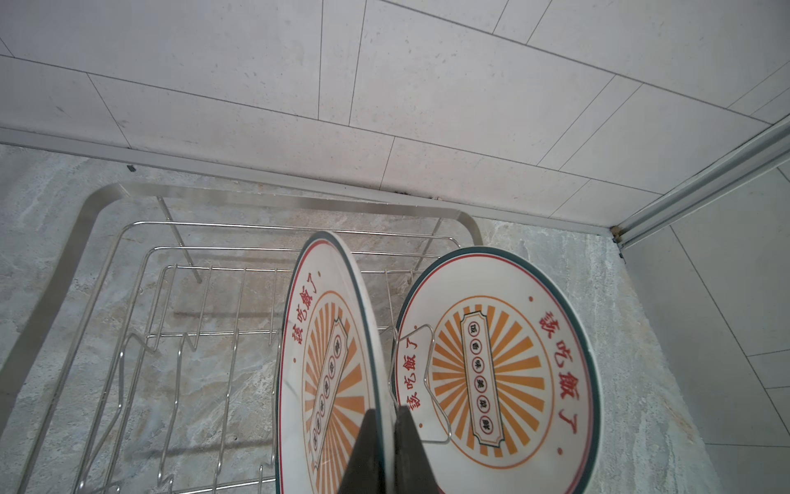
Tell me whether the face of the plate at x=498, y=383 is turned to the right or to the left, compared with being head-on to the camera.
to the left
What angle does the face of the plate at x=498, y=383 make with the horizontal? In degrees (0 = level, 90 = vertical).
71 degrees
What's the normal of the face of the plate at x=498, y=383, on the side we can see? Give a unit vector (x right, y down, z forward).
x=-0.82, y=-0.20, z=-0.54
